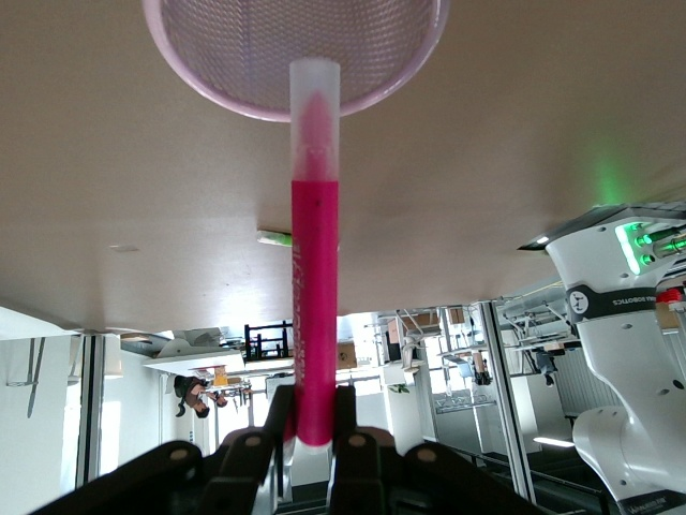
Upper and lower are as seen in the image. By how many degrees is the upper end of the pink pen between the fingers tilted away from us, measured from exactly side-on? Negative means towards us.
-20
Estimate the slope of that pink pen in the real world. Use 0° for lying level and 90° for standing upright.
55°
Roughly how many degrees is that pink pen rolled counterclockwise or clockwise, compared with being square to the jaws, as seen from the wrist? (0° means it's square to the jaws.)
2° CW
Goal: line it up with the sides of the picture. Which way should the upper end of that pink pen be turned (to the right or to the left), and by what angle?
0°
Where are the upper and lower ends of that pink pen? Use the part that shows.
<314, 59> and <315, 447>
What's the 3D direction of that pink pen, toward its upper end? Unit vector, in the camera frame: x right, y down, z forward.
x=0.02, y=-0.96, z=-0.29
